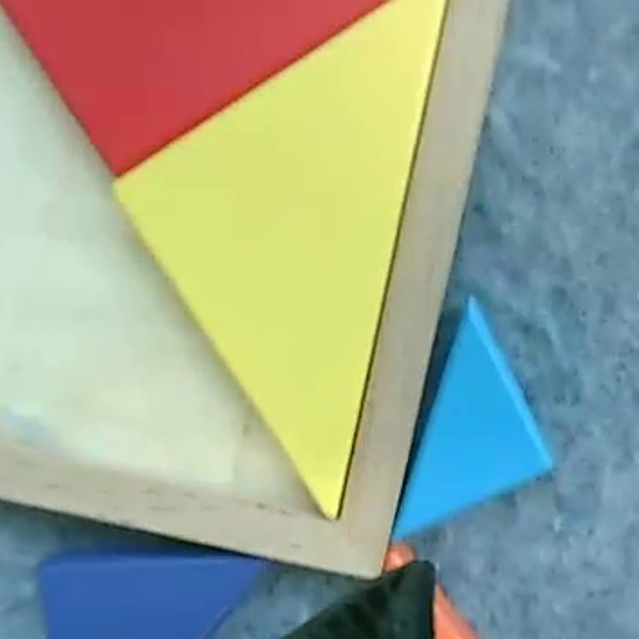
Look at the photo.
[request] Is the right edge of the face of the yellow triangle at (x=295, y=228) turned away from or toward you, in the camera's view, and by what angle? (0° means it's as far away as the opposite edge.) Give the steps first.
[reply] Normal (right, down, forward): [-0.18, 0.02, -0.98]
Result: Toward by 12 deg
